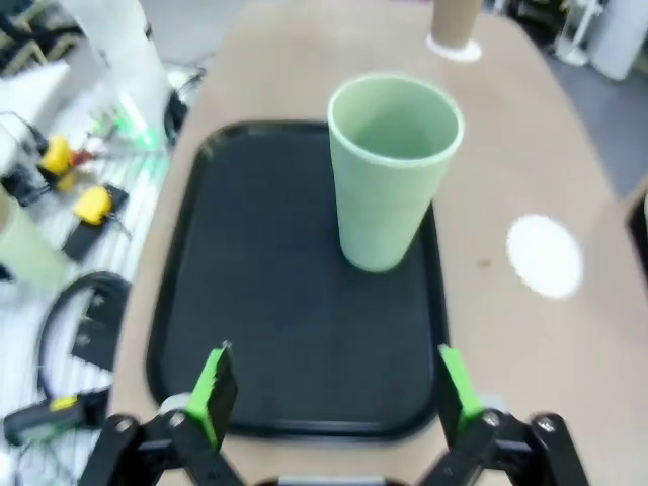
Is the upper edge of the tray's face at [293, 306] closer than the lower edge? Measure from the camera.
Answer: No.
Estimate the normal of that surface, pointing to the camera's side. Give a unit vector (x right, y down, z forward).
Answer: [-0.02, -0.50, -0.87]
